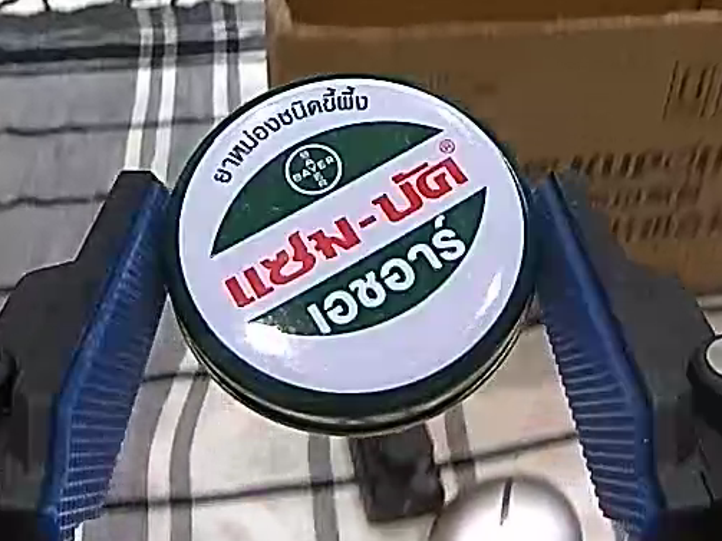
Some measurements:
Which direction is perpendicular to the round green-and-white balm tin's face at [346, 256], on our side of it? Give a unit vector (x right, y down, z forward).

x=-0.04, y=-0.34, z=-0.94

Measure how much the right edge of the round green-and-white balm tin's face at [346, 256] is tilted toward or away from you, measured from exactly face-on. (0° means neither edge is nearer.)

3 deg toward me.

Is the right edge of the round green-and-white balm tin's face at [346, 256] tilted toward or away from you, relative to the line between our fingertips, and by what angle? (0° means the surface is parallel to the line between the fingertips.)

4 deg toward me.

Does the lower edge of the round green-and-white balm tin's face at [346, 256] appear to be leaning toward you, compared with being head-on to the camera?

Yes.

